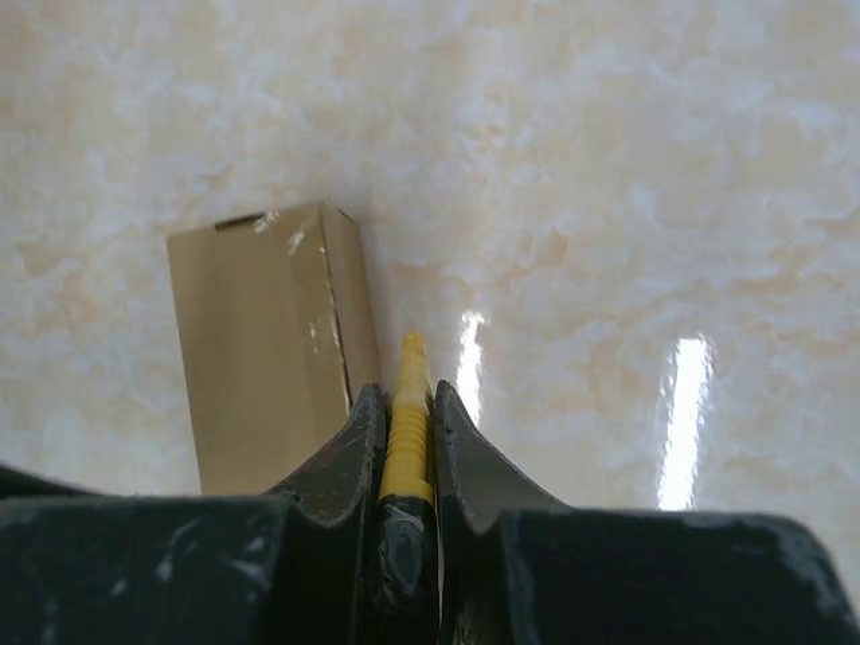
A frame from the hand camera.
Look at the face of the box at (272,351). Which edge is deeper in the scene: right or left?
Left.
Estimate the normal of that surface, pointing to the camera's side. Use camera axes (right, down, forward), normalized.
[-0.22, 0.00, -0.97]
